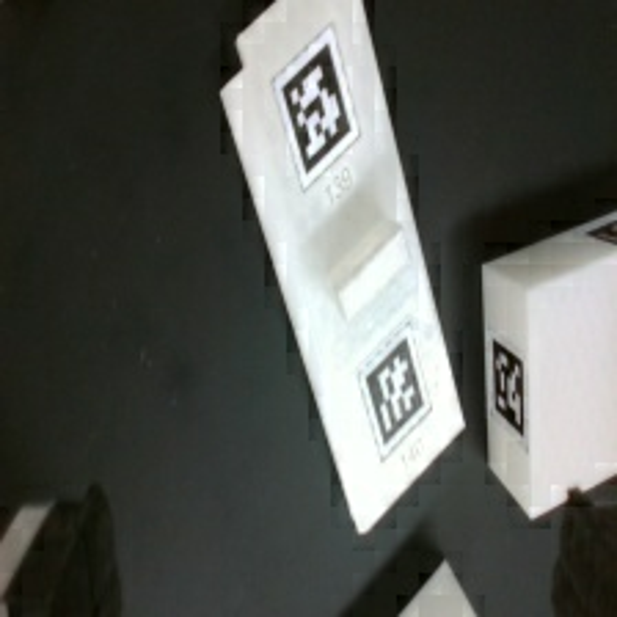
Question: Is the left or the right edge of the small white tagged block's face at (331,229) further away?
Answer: Right.

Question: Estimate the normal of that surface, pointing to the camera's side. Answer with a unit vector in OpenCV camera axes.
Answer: [0.22, 0.23, -0.95]

